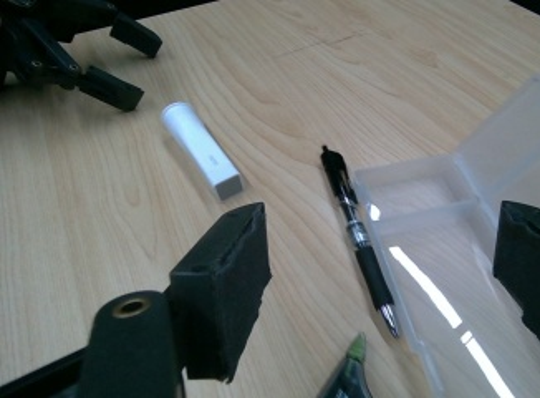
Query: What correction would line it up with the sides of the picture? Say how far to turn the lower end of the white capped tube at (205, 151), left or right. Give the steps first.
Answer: Ends: lower (237, 193); upper (169, 104)
Result: turn it left by 38°
